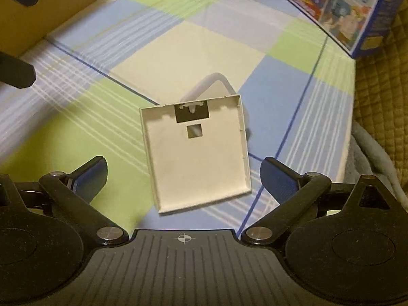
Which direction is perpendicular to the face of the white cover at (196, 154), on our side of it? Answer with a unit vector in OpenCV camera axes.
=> x=0.33, y=0.11, z=-0.94
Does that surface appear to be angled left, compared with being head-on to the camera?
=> no
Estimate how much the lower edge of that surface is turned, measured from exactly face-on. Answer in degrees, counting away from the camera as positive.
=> 7
